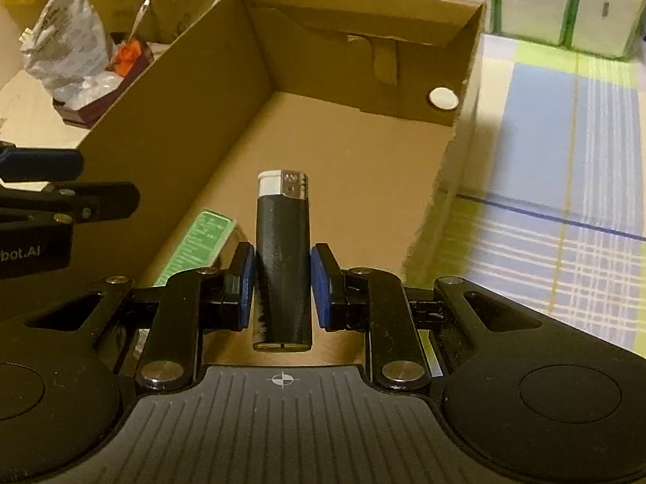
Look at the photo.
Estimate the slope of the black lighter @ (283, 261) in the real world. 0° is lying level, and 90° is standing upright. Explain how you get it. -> Ends: lower (285, 352); upper (280, 170)
Axis, upper to lower (right, down, forward): x=0.07, y=0.90, z=-0.43
Up: x=-0.18, y=-0.43, z=-0.88
Result: 1°
